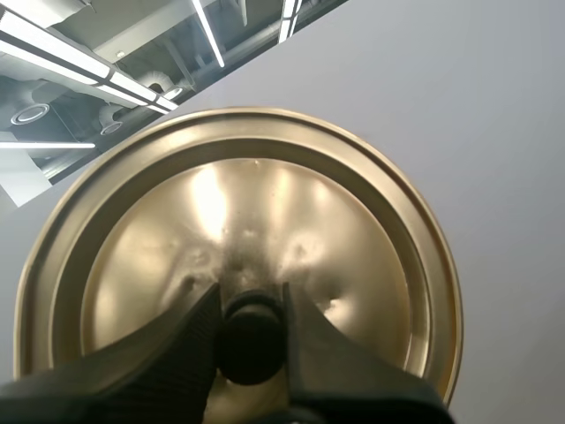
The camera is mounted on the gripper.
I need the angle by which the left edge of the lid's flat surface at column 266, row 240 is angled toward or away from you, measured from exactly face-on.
0 degrees
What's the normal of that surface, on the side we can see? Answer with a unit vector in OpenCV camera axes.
x=0.05, y=-0.06, z=-1.00
